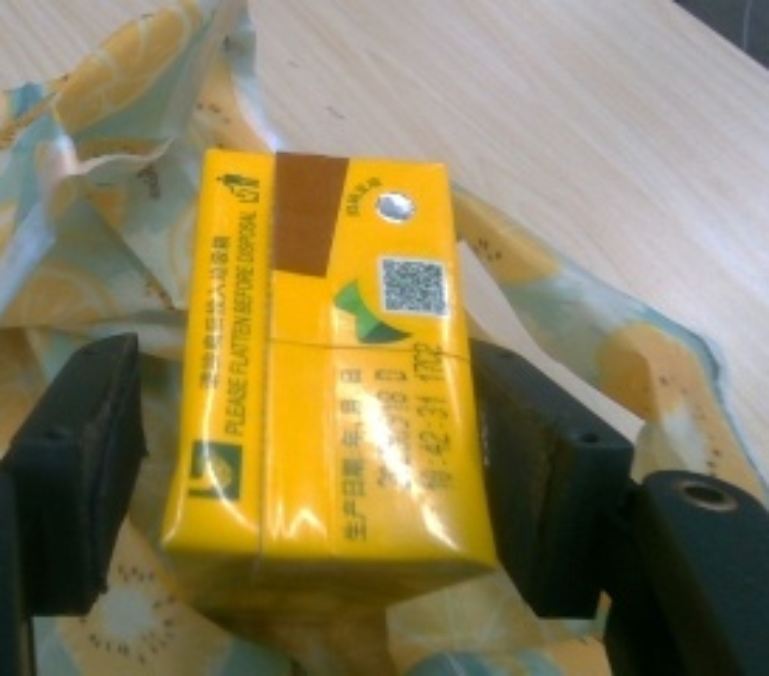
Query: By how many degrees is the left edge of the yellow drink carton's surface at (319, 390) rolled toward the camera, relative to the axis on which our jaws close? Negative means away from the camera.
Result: 3
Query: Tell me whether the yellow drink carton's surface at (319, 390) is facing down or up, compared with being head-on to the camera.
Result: up
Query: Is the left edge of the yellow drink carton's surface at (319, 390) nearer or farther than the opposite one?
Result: nearer
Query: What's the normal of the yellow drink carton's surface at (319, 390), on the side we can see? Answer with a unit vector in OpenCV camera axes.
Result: [0.28, -0.38, -0.88]
